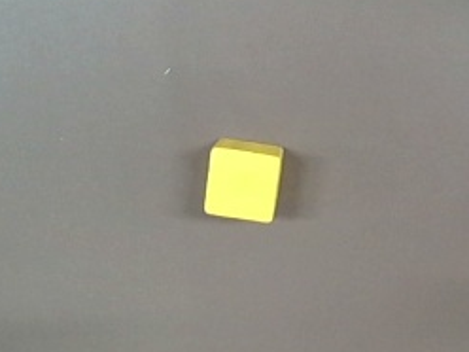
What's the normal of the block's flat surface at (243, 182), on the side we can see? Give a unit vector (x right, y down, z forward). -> (-0.11, 0.20, -0.97)
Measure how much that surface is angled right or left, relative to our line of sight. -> 6 degrees left
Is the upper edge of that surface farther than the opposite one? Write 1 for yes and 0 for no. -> 0
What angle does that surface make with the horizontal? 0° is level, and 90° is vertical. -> 1 degree
